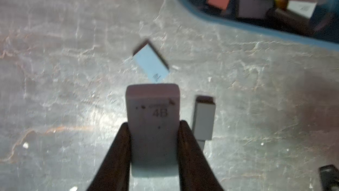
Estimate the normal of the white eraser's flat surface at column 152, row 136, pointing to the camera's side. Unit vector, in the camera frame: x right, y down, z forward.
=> x=0.08, y=0.52, z=-0.85
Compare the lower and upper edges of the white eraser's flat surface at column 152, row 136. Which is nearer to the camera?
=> the upper edge
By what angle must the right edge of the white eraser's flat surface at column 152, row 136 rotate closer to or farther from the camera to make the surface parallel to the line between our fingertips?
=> turn it 1 degree closer to the camera
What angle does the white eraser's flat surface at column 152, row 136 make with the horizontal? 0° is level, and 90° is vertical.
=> 11 degrees
